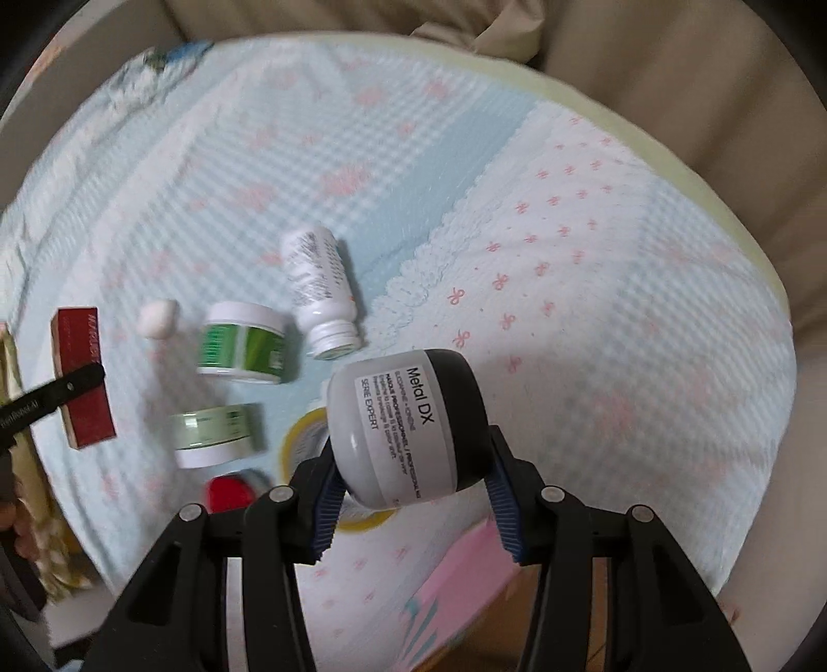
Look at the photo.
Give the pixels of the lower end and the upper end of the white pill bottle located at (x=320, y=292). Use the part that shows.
(x=337, y=357) and (x=305, y=226)
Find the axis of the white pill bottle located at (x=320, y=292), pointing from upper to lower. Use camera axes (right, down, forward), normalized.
x=0.29, y=0.95, z=-0.09
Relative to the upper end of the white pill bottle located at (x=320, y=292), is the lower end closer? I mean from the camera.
Yes
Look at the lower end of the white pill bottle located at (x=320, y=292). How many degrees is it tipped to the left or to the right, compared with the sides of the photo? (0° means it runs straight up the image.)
To the right by 14°
